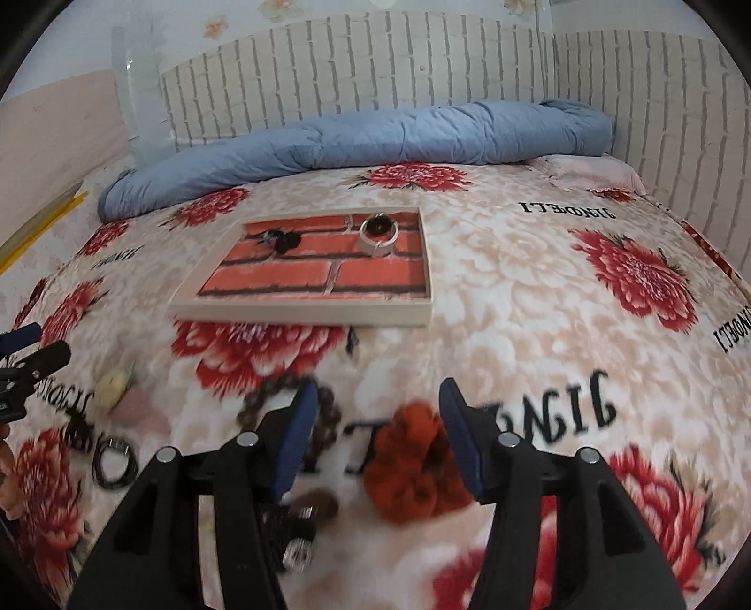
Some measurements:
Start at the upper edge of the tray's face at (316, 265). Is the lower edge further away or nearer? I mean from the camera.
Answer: nearer
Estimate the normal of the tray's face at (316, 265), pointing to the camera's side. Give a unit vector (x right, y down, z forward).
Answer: [-0.06, -0.74, -0.67]
